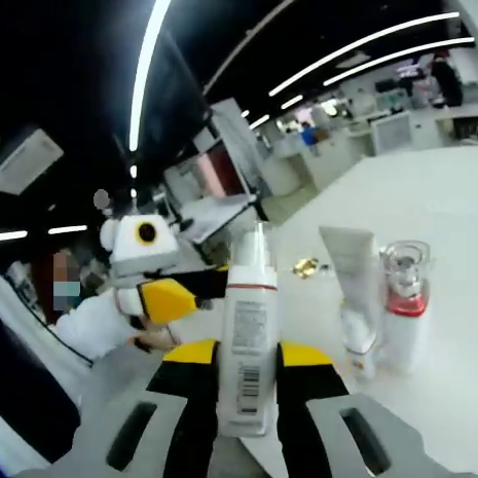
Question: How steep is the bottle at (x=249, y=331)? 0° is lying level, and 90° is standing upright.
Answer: 33 deg

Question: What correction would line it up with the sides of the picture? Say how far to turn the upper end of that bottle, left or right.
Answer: Turn it left by 2 deg

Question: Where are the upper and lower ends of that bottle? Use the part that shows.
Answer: (x=253, y=222) and (x=244, y=437)

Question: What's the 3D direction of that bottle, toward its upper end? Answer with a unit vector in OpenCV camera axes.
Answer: (0.06, -0.88, 0.47)

